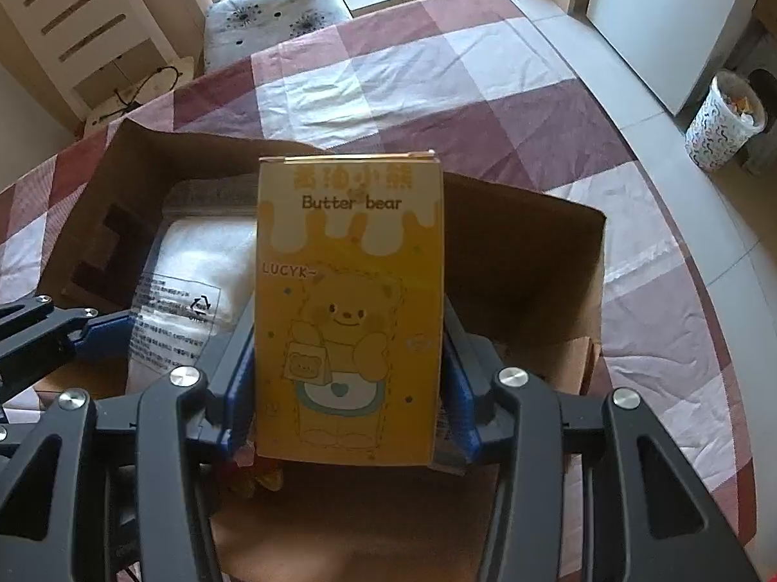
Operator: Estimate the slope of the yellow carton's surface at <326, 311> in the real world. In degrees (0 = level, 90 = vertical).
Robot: 18°
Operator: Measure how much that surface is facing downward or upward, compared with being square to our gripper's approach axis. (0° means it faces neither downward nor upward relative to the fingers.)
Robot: 24° upward
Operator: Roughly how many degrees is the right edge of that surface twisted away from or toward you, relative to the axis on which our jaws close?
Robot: 8° toward me
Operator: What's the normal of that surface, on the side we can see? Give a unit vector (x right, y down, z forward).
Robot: (-0.03, 0.08, -1.00)
